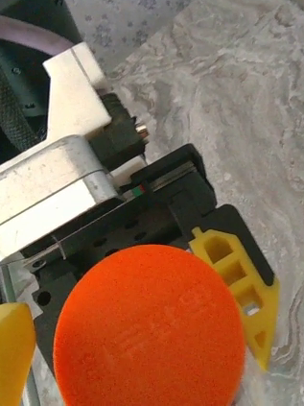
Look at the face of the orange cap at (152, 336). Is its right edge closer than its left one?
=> yes
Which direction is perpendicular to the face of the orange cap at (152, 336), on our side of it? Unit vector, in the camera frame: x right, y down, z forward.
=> (-0.17, -0.32, -0.93)
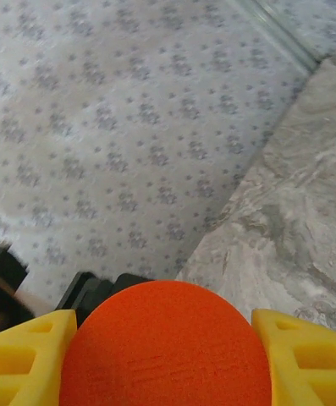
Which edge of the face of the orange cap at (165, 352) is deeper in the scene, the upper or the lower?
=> upper
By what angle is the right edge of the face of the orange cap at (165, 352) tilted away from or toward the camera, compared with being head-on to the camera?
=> 1° toward
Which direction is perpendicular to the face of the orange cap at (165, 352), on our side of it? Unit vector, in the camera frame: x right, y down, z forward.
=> (-0.02, -0.57, -0.82)
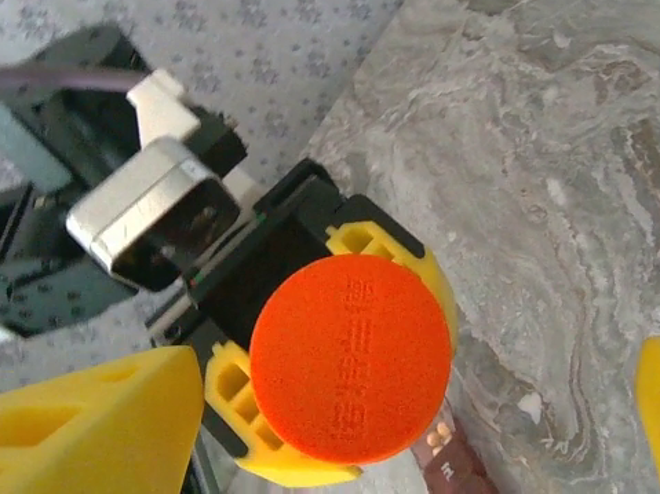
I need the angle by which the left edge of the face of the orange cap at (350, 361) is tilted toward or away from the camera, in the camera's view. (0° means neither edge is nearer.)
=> 4° away
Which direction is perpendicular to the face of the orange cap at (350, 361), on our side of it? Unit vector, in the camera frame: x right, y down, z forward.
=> (-0.10, -0.31, -0.95)
